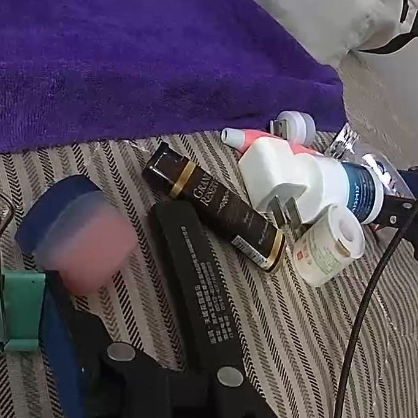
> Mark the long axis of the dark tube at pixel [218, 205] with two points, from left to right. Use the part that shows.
[150, 154] and [281, 259]
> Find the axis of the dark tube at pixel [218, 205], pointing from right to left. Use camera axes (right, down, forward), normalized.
x=-0.80, y=-0.59, z=-0.13
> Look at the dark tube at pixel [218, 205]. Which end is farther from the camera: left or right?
The right end
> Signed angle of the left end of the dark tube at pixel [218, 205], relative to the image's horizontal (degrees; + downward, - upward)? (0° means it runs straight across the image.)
-39
